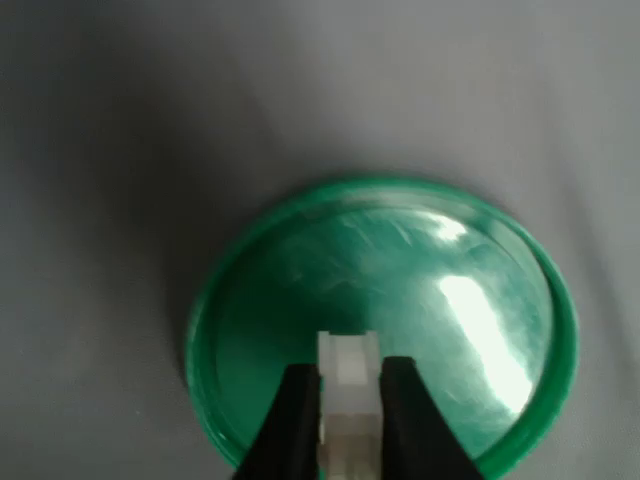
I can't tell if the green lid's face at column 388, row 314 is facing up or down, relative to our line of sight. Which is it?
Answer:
down
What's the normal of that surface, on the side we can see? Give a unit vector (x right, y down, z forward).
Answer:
x=0.01, y=0.38, z=-0.93
